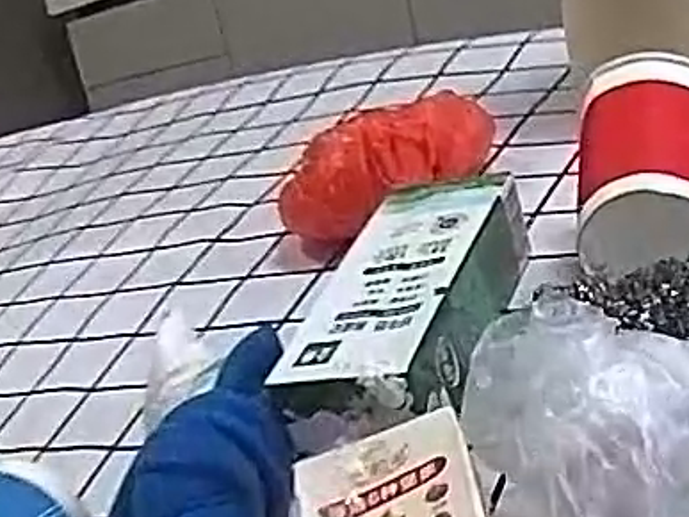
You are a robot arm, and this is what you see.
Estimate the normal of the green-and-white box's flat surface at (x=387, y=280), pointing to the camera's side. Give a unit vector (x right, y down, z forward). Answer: x=-0.32, y=-0.85, z=-0.43
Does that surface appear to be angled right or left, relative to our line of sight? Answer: left
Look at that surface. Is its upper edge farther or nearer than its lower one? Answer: farther
